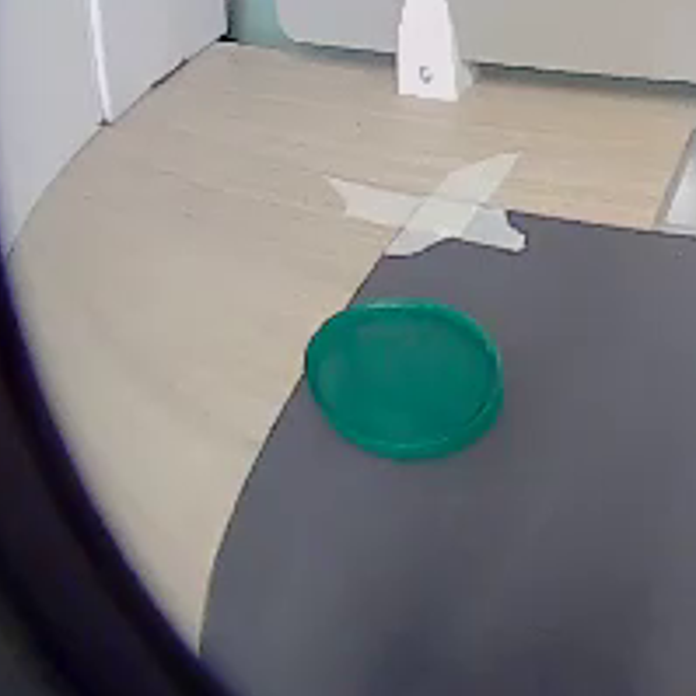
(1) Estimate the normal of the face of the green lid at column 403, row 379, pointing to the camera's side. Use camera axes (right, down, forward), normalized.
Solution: [-0.23, -0.76, -0.60]
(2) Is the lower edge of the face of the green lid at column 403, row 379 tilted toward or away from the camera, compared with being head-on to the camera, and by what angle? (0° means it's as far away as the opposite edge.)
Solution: 50° toward
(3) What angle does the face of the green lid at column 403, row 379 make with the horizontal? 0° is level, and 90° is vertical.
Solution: 1°
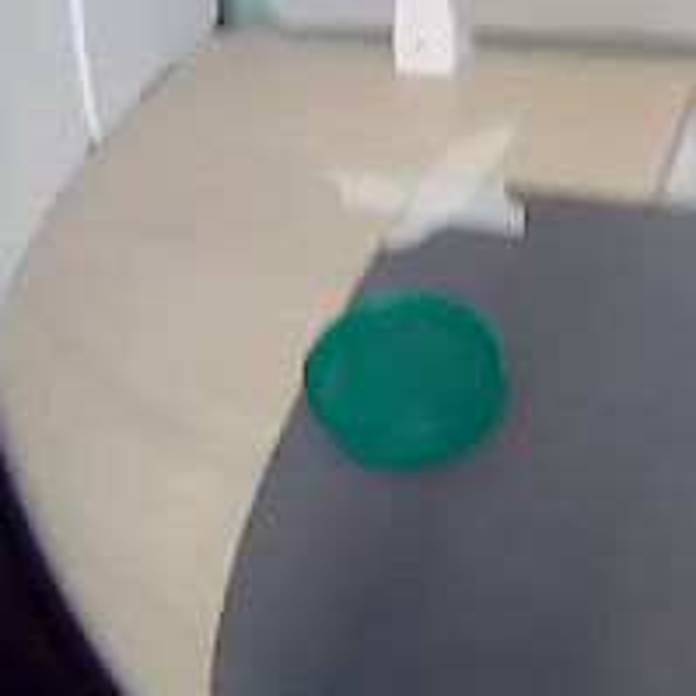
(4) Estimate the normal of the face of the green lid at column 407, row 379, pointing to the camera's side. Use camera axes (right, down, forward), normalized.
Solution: [-0.28, -0.72, -0.64]
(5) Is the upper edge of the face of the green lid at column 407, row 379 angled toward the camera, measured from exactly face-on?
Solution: No
